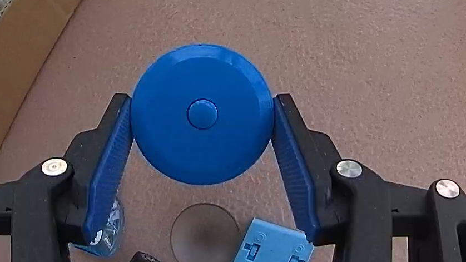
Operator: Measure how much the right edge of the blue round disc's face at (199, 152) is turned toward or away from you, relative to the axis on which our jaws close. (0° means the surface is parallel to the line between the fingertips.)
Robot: Toward by 2°
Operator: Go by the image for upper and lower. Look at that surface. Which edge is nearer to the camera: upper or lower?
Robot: Upper
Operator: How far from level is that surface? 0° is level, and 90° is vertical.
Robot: 22°
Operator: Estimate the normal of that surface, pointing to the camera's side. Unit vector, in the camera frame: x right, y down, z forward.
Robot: [0.05, 0.16, -0.99]
